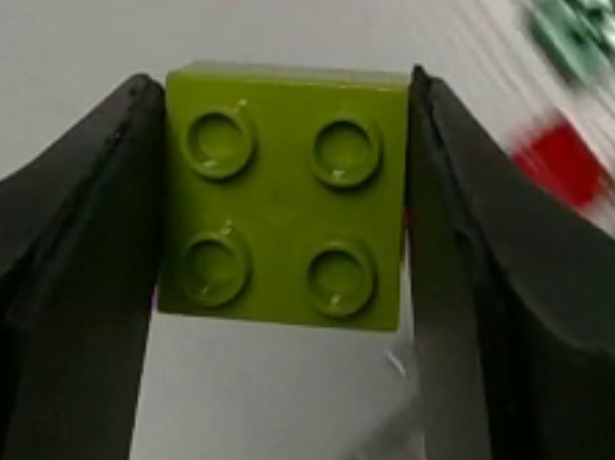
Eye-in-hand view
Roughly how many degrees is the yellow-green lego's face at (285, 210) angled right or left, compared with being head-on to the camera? 4° left.
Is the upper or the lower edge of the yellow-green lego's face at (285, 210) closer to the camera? The upper edge.
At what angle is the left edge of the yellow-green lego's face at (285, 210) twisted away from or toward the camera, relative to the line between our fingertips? 2° away from the camera.
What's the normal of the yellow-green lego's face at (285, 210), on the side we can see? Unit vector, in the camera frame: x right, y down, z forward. (-0.05, 0.26, -0.96)
